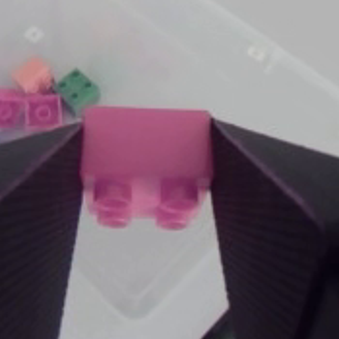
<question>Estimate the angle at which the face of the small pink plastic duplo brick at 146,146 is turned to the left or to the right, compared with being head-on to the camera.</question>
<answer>right by 2°</answer>
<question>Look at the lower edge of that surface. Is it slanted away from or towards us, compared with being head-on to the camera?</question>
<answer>towards</answer>
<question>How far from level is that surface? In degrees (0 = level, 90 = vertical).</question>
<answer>7°</answer>
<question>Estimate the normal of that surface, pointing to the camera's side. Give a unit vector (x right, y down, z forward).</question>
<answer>(0.08, -0.20, -0.98)</answer>
